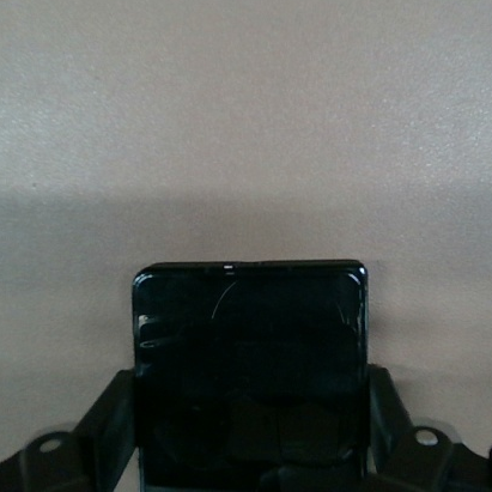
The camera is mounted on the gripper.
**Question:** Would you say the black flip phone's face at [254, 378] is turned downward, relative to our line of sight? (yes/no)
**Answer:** Yes

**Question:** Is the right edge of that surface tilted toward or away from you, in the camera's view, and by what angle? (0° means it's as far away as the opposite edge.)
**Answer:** 6 degrees toward

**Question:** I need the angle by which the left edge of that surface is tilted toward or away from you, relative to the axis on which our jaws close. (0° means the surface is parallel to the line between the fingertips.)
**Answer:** 2 degrees away

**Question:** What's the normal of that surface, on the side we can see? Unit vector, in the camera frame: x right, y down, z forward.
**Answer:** x=-0.12, y=0.11, z=-0.99

